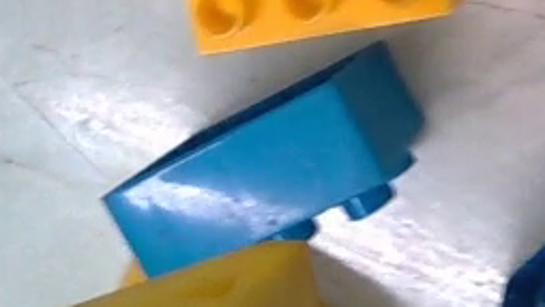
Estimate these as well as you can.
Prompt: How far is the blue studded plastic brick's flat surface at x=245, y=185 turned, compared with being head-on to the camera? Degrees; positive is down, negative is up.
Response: 23

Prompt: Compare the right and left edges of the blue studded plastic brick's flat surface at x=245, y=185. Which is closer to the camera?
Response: right

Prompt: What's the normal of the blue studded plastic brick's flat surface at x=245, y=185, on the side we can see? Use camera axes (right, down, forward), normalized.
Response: x=-0.37, y=0.33, z=-0.87

